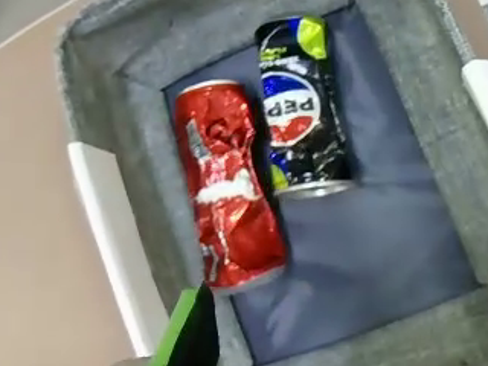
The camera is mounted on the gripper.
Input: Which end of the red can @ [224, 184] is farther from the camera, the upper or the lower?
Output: the upper end
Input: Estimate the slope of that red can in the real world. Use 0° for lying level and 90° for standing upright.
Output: 1 degree
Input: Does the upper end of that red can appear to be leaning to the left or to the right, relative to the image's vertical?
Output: to the left
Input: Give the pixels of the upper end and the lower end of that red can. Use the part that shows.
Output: [201, 82] and [250, 285]
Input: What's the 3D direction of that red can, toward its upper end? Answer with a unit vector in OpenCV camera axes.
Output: [-0.24, -0.95, 0.20]
